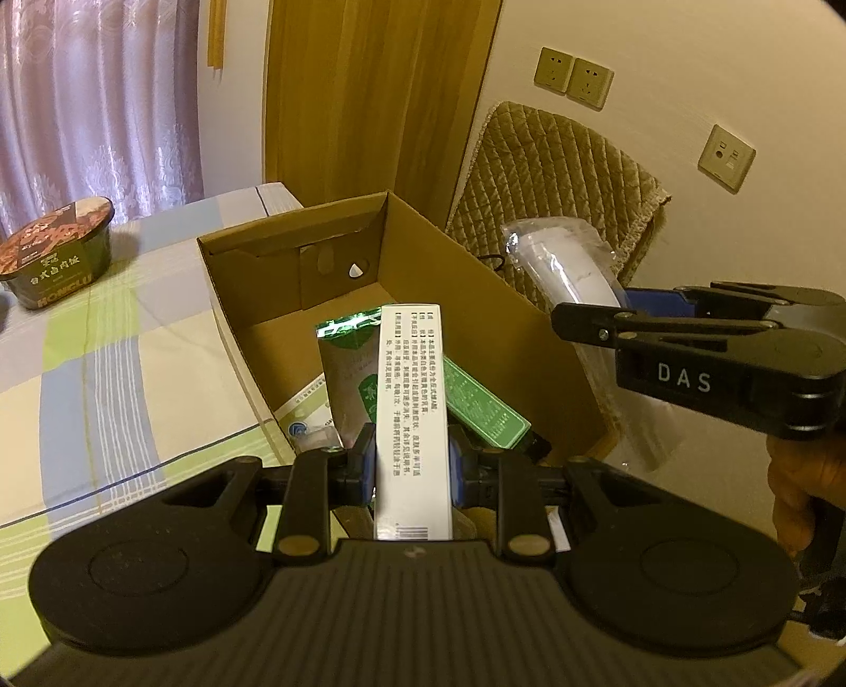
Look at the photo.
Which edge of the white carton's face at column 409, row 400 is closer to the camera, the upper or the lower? The lower edge.
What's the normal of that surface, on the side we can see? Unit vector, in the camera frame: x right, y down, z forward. [0.01, -0.56, -0.83]
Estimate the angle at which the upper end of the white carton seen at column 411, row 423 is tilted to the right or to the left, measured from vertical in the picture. 0°.
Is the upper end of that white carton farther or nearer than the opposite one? Farther.
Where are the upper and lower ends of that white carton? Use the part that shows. column 411, row 304 and column 412, row 540
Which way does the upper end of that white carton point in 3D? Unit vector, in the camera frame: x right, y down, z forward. [-0.02, -0.84, 0.55]
